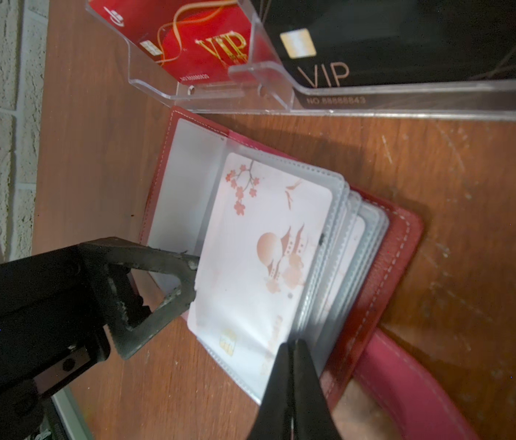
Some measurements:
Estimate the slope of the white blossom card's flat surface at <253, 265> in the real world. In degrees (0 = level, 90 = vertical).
1°
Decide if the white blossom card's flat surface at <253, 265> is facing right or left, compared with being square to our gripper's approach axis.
Left
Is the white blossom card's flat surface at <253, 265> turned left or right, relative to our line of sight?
Left
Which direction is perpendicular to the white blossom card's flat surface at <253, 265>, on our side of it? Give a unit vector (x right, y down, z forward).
(-0.68, 0.01, -0.74)
